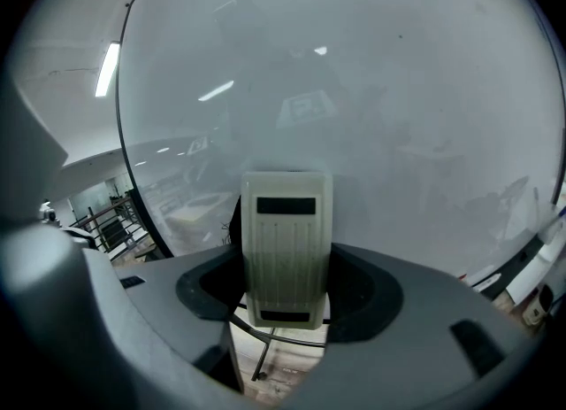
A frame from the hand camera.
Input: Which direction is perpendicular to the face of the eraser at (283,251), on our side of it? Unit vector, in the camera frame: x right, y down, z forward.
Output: (-0.04, 0.10, -0.99)
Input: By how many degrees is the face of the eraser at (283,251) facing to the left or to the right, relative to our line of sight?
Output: 3 degrees to the left.
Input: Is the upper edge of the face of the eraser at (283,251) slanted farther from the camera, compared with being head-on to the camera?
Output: No.
